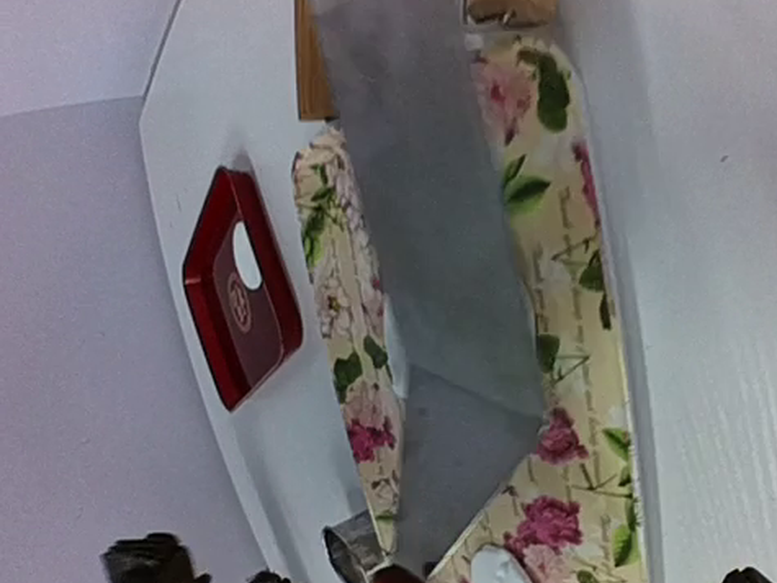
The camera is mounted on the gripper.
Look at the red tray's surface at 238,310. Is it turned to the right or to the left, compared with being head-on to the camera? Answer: Left
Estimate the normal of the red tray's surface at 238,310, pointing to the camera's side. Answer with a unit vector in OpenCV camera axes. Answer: x=-0.82, y=0.22, z=-0.53
